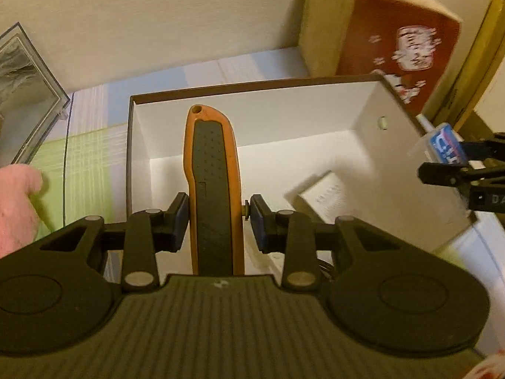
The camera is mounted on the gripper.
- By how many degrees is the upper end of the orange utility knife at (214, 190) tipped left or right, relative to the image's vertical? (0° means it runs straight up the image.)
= 5° left
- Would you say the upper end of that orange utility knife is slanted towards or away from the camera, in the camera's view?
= away
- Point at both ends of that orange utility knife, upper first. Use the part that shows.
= (206, 103) and (223, 277)
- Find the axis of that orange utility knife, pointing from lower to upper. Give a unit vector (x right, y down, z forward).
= [-0.14, -0.96, 0.25]
